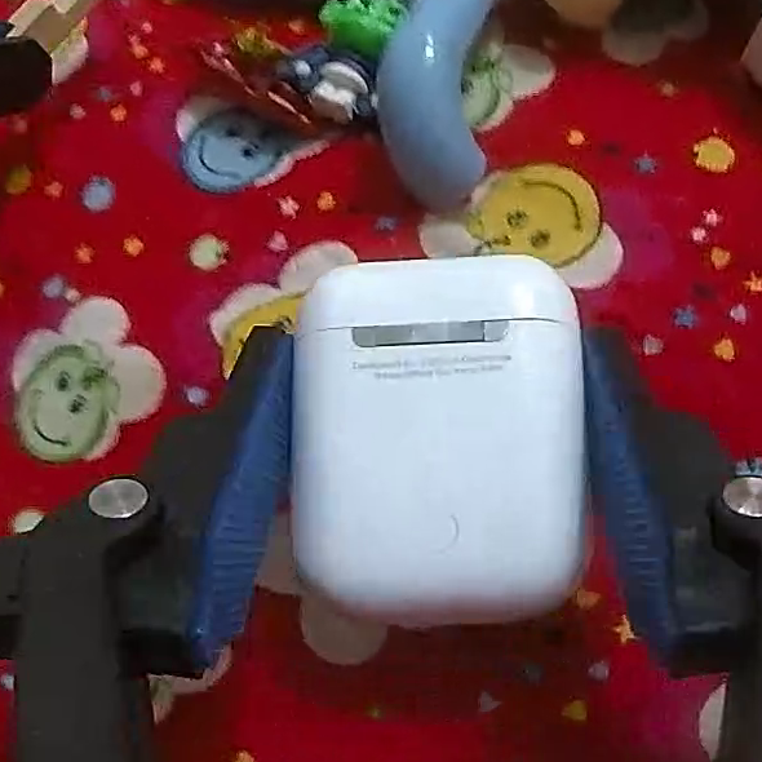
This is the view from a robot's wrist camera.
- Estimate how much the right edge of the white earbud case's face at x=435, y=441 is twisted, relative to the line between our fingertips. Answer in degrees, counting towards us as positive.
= 3
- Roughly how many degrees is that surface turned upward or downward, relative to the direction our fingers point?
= up by 44°
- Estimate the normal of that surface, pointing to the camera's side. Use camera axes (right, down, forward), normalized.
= (-0.13, -0.21, -0.97)
